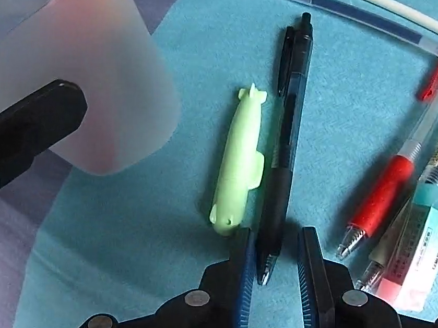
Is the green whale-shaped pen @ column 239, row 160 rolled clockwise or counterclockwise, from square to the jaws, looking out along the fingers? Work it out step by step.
Ends: upper column 255, row 84; lower column 224, row 235
Axis, lower to upper (right, down, forward): x=0.21, y=-0.92, z=0.33
Fingers: x=0.18, y=-0.29, z=0.94
Result: Clockwise
